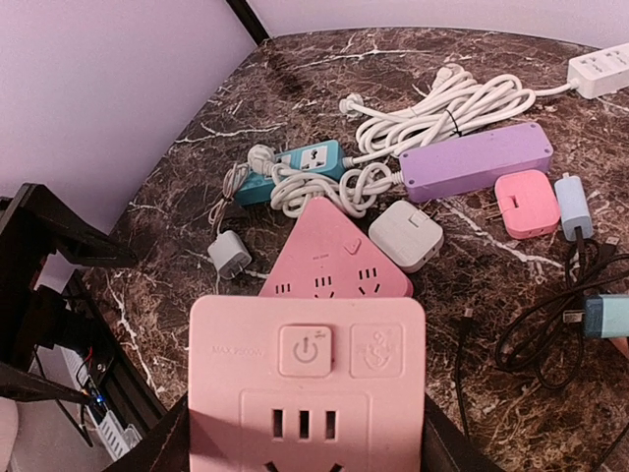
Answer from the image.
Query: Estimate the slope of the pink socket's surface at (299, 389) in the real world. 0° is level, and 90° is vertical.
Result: 30 deg
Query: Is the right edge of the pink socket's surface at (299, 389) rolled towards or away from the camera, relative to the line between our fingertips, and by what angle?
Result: towards the camera by 1 deg
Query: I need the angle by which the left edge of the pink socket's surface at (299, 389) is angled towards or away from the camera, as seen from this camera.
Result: away from the camera by 2 deg
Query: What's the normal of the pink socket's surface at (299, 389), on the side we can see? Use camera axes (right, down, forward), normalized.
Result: [0.00, -0.23, -0.97]
